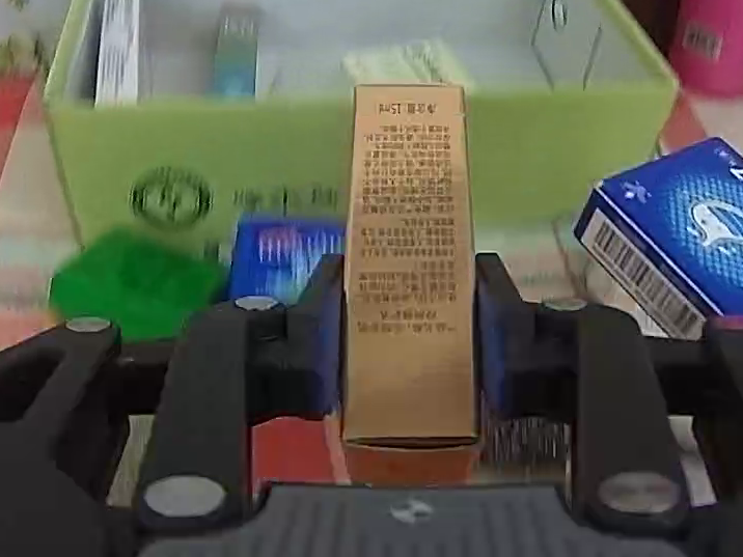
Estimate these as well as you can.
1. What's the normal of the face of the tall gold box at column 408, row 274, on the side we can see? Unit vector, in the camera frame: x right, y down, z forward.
(-0.07, -0.45, -0.89)
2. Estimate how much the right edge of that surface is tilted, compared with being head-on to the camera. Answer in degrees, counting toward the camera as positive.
2
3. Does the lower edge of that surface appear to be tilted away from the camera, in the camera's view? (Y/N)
N
